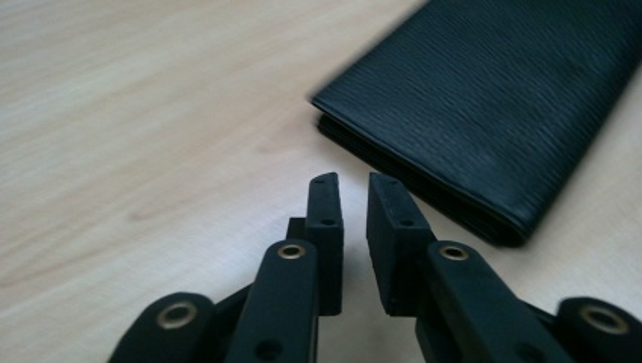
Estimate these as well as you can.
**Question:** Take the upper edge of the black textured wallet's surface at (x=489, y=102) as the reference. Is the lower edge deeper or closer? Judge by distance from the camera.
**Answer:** Closer.

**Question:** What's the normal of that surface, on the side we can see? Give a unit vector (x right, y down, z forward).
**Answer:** [-0.06, -0.50, -0.86]

